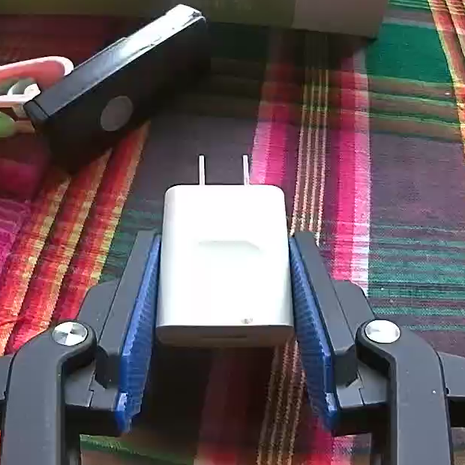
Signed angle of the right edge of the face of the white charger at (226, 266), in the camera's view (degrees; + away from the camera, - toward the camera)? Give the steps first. Normal (right, down, forward): [0.07, -0.45, -0.89]
Result: 4
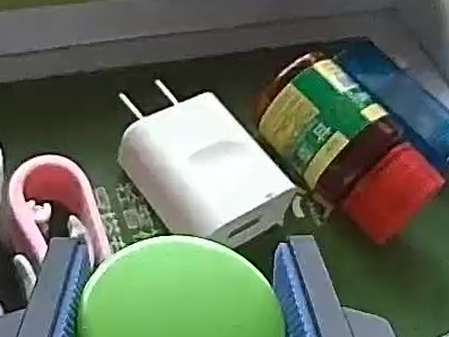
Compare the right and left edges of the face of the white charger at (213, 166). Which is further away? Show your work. Normal (right, down, forward): [0.25, -0.58, -0.78]
Result: right
